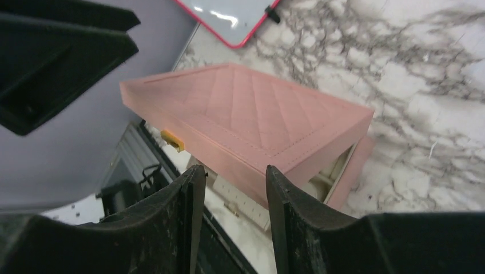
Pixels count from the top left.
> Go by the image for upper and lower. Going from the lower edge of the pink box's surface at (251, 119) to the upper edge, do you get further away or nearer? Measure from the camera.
Further away.
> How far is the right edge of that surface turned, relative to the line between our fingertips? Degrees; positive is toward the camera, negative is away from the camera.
-6
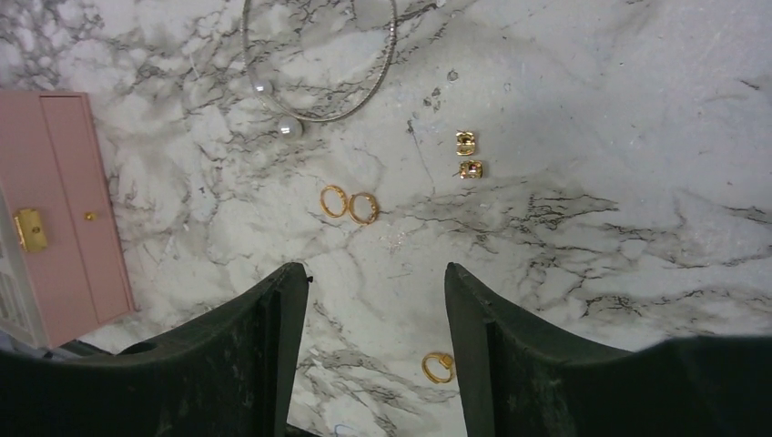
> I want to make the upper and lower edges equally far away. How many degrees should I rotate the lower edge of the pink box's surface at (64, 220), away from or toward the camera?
Turn it toward the camera by 7°.
